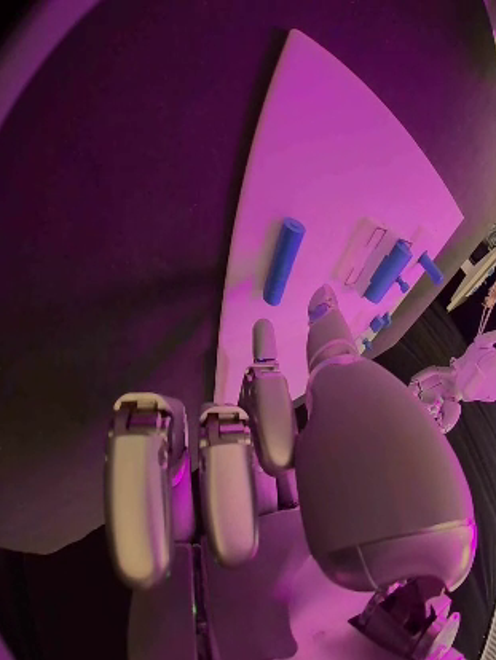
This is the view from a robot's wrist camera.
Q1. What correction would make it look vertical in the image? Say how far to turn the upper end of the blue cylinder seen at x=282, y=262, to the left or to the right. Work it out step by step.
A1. Ends: upper x=295, y=219; lower x=269, y=304
Result: turn it 17 deg left

